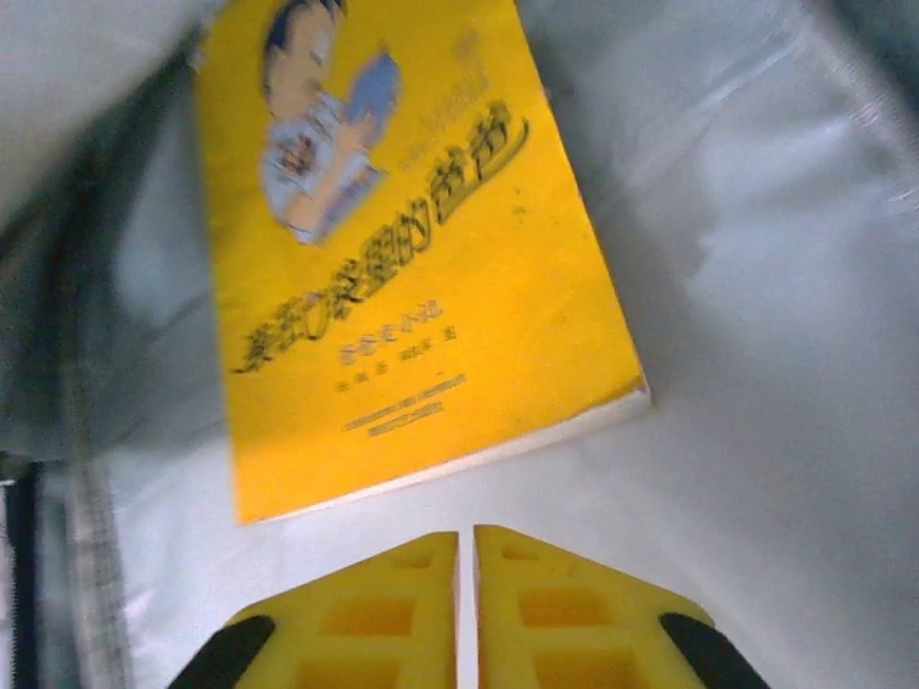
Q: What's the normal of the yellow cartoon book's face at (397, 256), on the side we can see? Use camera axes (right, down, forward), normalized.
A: [-0.57, -0.11, -0.82]
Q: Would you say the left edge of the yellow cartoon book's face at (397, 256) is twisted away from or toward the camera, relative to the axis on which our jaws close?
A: Away.
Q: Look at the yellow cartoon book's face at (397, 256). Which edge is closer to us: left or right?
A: Right.
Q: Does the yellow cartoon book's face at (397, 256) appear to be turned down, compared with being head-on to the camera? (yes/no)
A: No.
